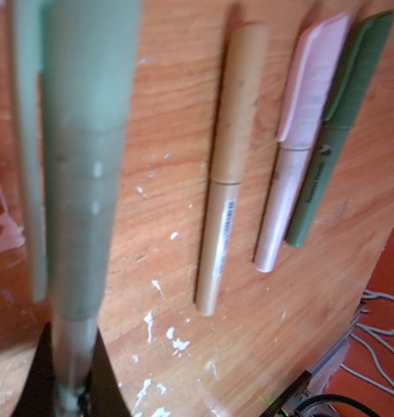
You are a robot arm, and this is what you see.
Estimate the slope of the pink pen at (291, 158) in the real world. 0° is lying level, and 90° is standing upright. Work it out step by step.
Ends: upper (326, 16); lower (263, 272)
Axis, lower to upper (right, down, forward): [0.09, -0.89, -0.45]
Up: [0.79, 0.33, -0.52]
Result: 1 degree

